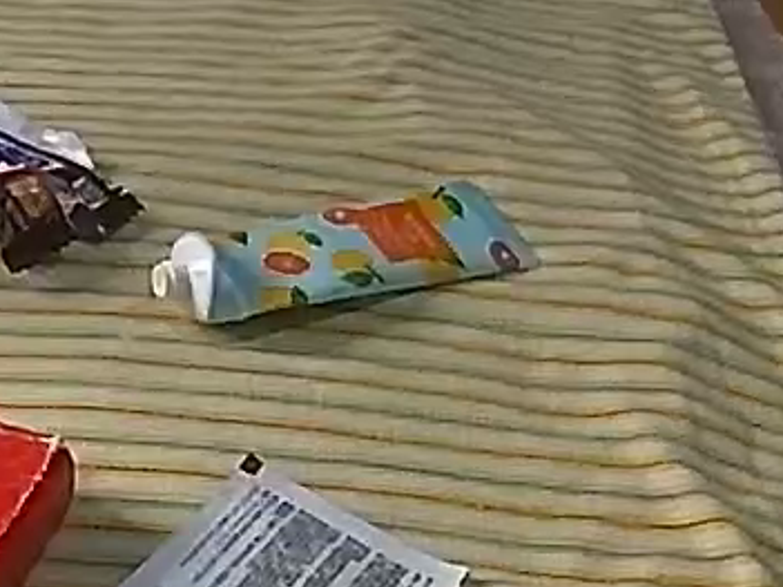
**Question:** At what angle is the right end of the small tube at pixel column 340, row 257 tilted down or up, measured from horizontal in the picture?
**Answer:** up by 12 degrees

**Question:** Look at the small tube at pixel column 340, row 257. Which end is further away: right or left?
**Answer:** right

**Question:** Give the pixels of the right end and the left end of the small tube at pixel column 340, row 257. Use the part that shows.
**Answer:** column 527, row 217 and column 152, row 298

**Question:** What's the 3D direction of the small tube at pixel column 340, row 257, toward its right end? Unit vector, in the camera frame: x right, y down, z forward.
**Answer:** (0.80, -0.19, 0.57)

